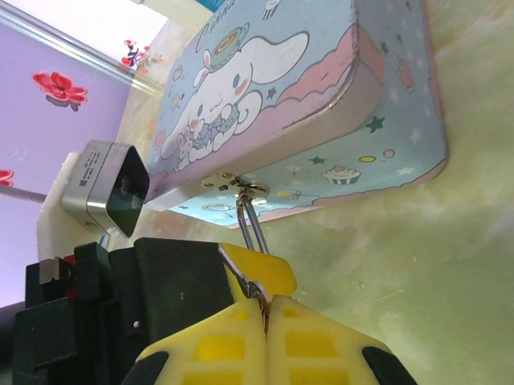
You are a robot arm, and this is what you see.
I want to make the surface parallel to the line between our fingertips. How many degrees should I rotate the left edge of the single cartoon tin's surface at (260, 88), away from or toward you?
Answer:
Turn it 48° toward me.
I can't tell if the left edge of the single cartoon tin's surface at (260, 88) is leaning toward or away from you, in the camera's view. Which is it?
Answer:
Away.
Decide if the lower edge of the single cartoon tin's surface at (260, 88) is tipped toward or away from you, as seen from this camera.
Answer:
Toward.
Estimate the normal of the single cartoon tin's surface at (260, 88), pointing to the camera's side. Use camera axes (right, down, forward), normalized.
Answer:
[-0.76, -0.29, -0.58]
